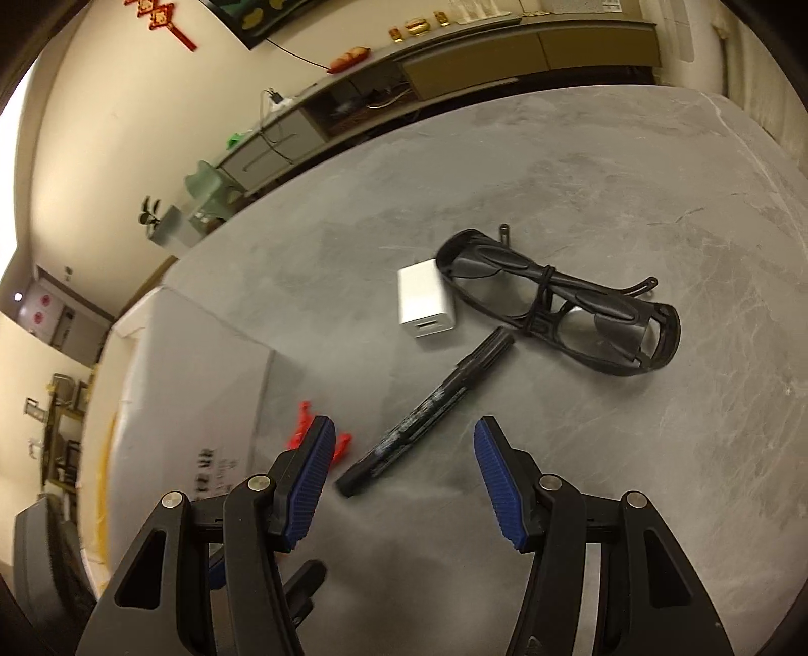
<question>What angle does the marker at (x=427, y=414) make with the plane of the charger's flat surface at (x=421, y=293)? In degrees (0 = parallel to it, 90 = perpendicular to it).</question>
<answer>3 degrees</answer>
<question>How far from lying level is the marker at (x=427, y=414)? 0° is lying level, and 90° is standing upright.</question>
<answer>1 degree</answer>
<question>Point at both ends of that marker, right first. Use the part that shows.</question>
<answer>(x=508, y=331) and (x=340, y=493)</answer>
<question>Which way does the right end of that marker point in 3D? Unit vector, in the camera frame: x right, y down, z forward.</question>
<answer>[0.70, -0.71, -0.01]</answer>
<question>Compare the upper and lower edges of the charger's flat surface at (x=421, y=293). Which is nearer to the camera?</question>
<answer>The lower edge</answer>
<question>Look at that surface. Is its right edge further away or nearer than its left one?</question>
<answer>Nearer</answer>
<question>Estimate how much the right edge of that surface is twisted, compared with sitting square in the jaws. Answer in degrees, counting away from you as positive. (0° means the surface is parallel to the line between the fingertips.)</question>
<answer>-29</answer>
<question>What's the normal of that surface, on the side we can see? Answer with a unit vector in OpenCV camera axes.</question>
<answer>[-0.48, -0.40, -0.78]</answer>
